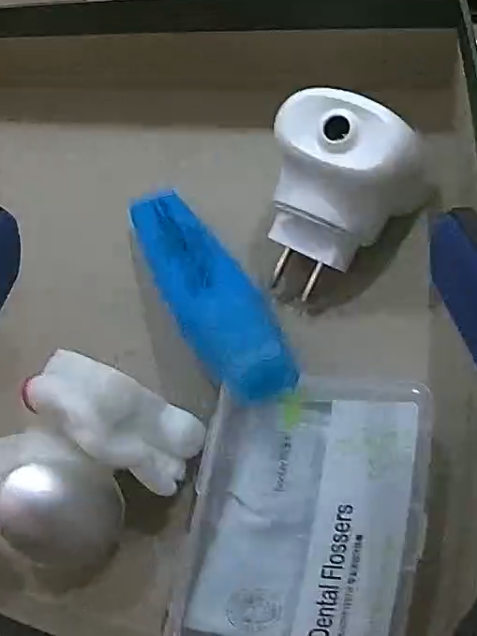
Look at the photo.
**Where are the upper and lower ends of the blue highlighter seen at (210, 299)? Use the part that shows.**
(146, 193) and (278, 401)

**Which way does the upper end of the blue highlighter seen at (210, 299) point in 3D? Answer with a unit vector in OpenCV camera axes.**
x=-0.46, y=-0.71, z=0.53

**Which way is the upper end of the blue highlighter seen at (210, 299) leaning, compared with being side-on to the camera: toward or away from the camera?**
Away from the camera.

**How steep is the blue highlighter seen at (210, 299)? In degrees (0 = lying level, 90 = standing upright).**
10°.

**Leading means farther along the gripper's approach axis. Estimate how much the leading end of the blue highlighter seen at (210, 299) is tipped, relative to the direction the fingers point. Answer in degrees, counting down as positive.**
-12

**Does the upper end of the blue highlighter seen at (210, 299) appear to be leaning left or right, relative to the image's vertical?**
Left.

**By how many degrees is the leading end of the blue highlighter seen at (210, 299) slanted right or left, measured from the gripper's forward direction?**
26° left.

